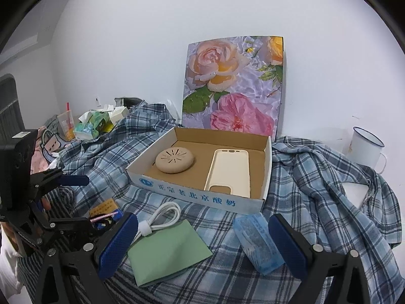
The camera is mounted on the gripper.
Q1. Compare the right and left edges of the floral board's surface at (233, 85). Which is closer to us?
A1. the right edge

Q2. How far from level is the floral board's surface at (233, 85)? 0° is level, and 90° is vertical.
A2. 72 degrees

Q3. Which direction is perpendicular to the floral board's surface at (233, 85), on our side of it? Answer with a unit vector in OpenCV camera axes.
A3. x=-0.56, y=0.18, z=-0.81

